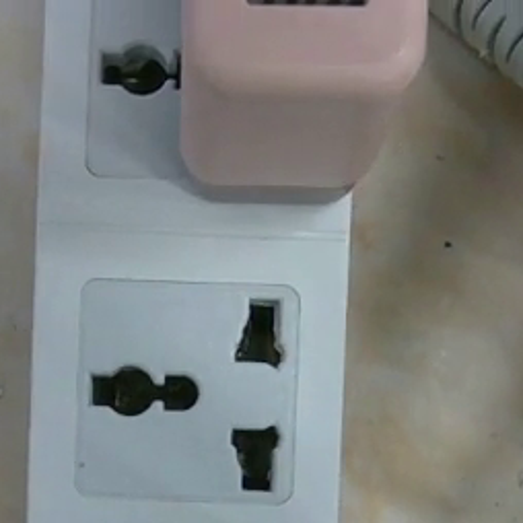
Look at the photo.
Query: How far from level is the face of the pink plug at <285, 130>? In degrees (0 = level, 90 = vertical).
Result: 84°
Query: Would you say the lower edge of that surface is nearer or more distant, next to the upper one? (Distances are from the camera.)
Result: more distant
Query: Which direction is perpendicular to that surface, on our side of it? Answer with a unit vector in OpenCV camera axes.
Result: x=-0.01, y=0.95, z=-0.30
